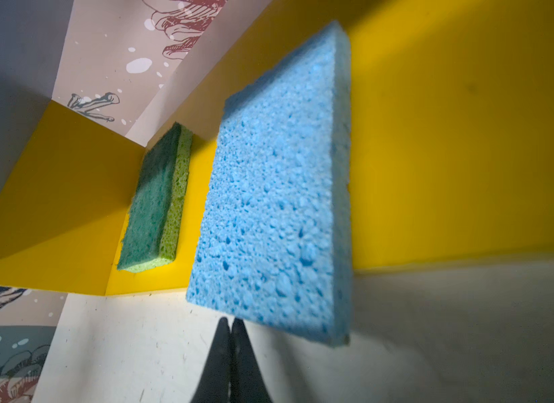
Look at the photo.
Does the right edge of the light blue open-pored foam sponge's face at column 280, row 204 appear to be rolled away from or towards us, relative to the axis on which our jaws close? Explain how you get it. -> Normal (right, down, forward): x=-0.60, y=-0.31, z=-0.73
Line between the fingertips: x=0.98, y=0.00, z=0.21
Result: towards
